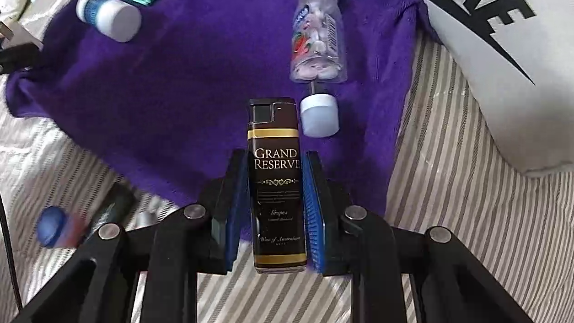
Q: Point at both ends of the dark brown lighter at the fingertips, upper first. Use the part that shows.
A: 270,97 and 280,273
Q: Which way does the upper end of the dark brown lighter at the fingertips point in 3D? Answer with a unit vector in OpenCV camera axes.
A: (-0.07, -0.98, 0.21)
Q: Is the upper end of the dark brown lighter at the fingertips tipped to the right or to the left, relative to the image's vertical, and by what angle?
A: 3 deg to the left
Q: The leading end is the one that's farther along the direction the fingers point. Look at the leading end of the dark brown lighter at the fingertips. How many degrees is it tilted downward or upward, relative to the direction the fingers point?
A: 48 deg upward
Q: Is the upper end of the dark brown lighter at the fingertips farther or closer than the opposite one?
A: farther
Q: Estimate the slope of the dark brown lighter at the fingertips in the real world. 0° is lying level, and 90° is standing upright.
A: 0 deg
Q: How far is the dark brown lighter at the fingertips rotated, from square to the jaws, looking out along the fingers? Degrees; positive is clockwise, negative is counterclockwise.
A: -4
